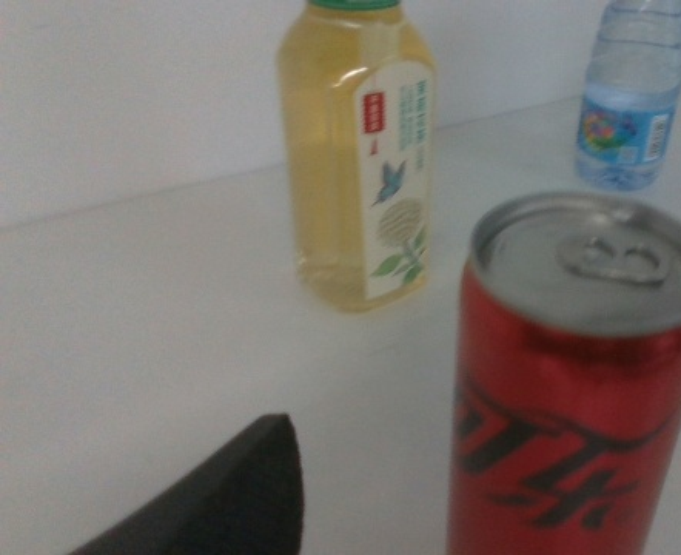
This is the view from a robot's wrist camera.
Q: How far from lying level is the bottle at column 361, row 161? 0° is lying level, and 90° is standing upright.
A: 87°.
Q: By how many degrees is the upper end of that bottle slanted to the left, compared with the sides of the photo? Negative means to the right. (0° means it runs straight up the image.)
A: 4
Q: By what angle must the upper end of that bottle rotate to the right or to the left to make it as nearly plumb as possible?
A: Turn it 1° to the right.
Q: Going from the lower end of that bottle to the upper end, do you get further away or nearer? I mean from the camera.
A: Nearer.
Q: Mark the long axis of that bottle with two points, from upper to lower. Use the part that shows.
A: column 350, row 0 and column 371, row 309
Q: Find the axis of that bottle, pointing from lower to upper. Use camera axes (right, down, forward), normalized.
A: x=-0.08, y=-0.81, z=-0.59
